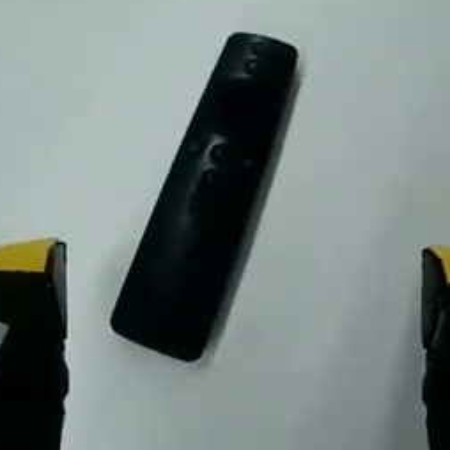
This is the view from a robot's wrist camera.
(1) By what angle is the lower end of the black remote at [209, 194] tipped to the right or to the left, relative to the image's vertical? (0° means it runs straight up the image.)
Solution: left by 21°
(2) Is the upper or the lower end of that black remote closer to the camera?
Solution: lower
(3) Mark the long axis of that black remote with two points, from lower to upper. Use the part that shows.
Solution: [150, 348] and [268, 36]
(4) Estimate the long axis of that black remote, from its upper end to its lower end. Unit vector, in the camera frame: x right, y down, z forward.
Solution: (-0.32, 0.93, -0.16)
